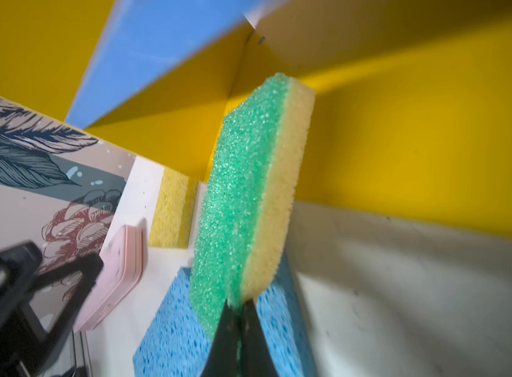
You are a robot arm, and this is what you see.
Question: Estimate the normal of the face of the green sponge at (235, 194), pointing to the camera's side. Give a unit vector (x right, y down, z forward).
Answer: (-0.80, -0.19, -0.56)

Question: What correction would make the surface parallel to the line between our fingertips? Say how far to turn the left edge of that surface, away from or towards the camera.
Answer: Turn it 58 deg towards the camera.

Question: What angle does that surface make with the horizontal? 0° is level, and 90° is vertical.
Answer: 15 deg.

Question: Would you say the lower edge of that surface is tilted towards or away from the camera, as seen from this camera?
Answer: Towards.

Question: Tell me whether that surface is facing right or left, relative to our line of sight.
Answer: Left.

